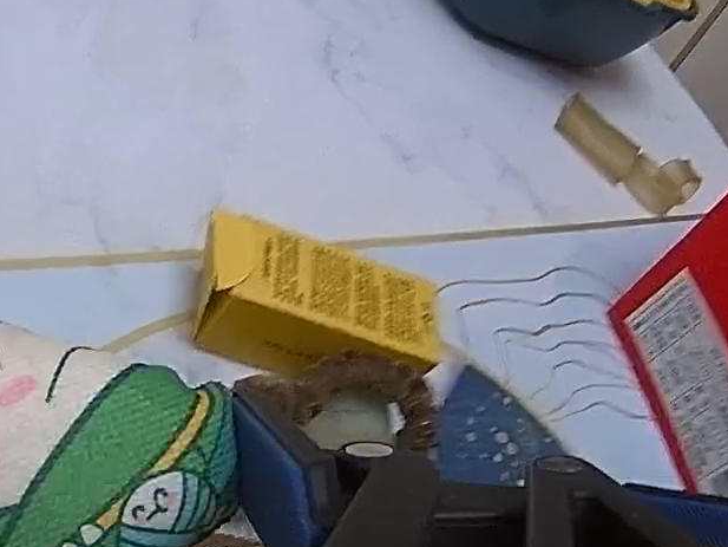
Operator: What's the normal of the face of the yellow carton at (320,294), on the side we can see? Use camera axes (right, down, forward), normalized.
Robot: [0.50, -0.54, -0.68]
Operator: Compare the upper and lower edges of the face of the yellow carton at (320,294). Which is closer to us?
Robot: the lower edge
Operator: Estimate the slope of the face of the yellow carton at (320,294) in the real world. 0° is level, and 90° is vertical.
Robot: 1°
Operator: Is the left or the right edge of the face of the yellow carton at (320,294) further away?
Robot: the right edge
